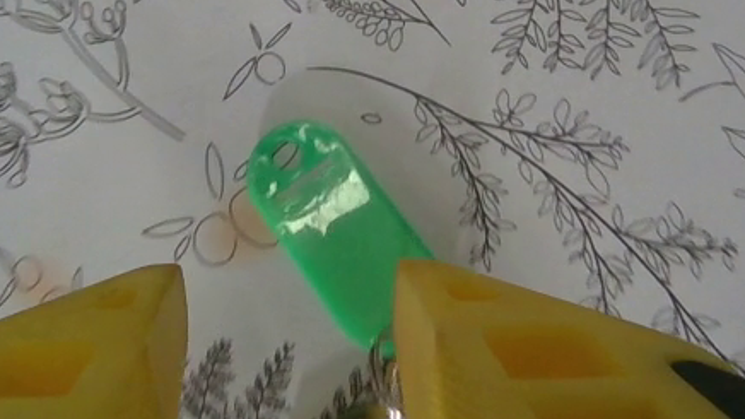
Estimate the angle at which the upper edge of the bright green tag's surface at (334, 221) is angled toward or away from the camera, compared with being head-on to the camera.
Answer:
away from the camera by 4°
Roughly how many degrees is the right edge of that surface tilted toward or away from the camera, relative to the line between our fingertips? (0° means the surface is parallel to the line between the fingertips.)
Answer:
toward the camera by 9°
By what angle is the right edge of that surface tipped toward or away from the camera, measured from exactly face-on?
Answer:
toward the camera by 5°
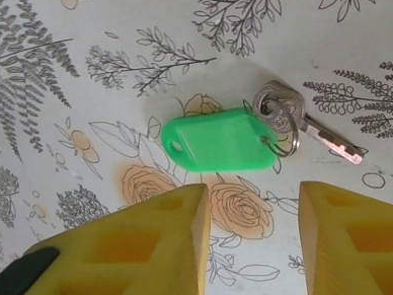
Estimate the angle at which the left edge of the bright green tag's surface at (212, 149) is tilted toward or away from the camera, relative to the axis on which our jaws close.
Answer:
away from the camera by 28°
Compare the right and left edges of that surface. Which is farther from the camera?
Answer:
the left edge
